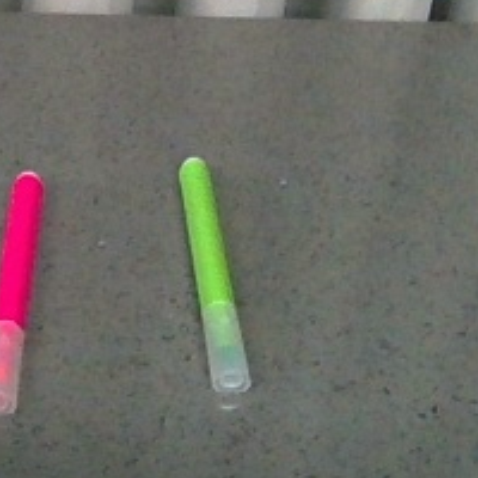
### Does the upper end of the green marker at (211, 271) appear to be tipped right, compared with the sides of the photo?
no

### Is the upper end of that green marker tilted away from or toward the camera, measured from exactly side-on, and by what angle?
44° away

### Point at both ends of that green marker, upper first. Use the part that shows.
(192, 158) and (232, 393)

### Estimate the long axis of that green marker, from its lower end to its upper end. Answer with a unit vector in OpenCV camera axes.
(-0.13, -0.70, 0.71)

